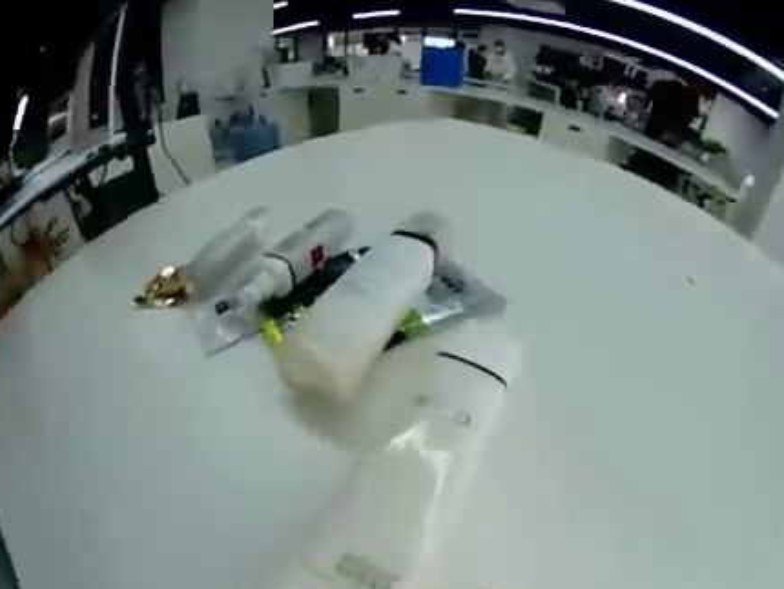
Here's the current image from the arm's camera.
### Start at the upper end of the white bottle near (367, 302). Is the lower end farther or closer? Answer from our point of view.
Closer.

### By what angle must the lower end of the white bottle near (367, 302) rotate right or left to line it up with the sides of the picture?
Turn it right by 39 degrees.

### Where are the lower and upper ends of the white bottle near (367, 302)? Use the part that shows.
(299, 391) and (440, 218)

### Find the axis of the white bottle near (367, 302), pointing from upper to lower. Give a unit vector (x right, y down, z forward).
x=-0.44, y=0.58, z=-0.68

